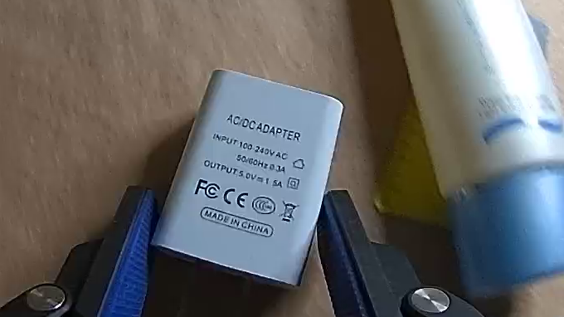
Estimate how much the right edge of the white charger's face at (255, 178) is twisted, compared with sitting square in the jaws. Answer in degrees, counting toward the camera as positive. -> 2
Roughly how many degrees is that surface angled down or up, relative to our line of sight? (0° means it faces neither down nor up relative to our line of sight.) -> 15 degrees up
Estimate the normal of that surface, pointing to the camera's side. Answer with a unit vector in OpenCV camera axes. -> [0.07, -0.29, -0.95]
